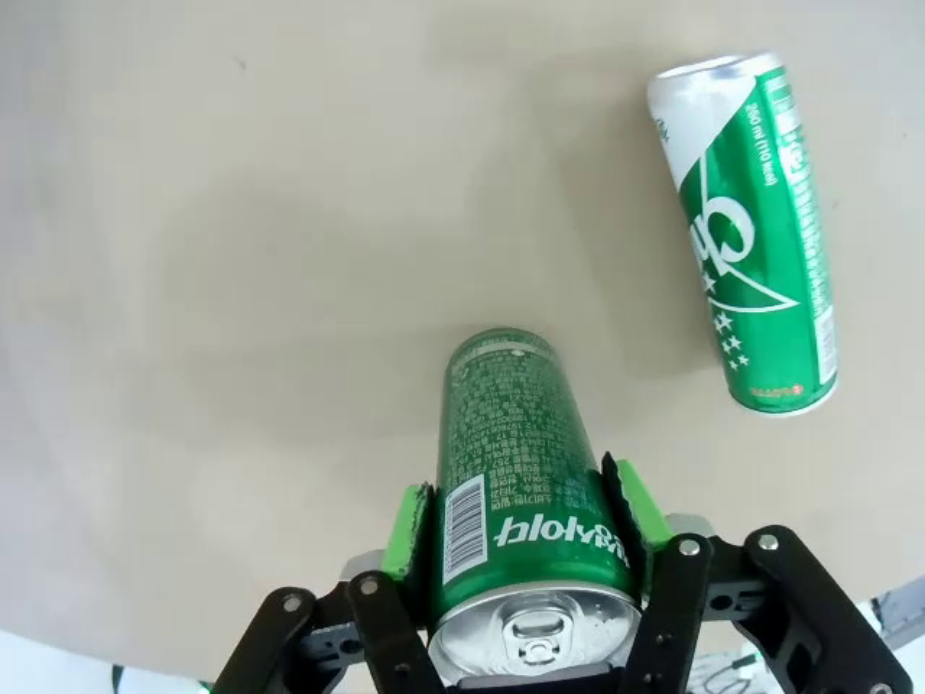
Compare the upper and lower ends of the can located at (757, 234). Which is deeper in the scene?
lower

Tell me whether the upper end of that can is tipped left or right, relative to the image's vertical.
left

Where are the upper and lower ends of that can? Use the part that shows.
(701, 60) and (791, 414)

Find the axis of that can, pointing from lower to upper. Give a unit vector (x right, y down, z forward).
(-0.44, -0.82, -0.36)

